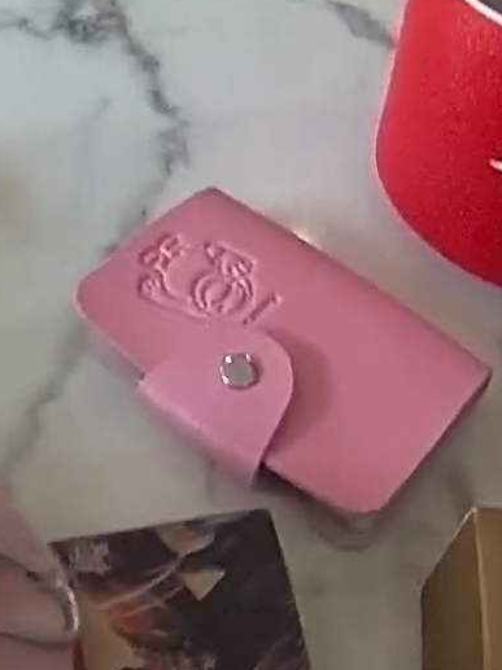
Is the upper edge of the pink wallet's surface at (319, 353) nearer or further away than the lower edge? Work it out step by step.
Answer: Normal (right, down, forward): (0.11, -0.64, -0.76)
Result: further away
